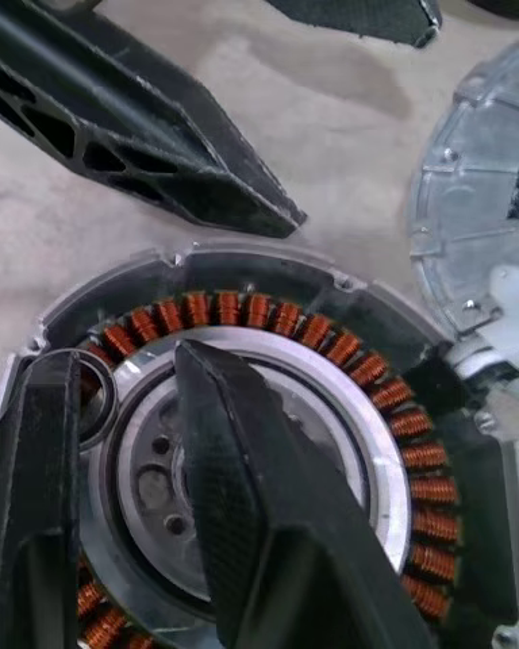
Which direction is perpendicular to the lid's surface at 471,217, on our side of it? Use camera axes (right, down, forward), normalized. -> x=-0.17, y=-0.27, z=-0.95
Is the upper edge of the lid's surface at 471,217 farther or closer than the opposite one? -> Farther
